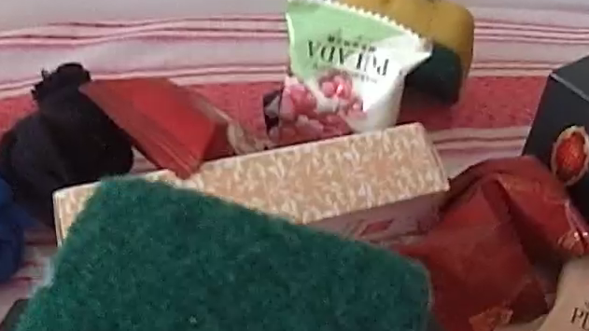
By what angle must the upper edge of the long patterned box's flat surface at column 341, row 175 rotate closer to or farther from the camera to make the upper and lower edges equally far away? Turn it closer to the camera by 26°
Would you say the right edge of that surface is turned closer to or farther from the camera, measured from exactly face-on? Farther
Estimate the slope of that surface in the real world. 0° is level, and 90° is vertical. 25°
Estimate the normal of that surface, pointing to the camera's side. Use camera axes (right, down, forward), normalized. [0.21, -0.44, -0.87]
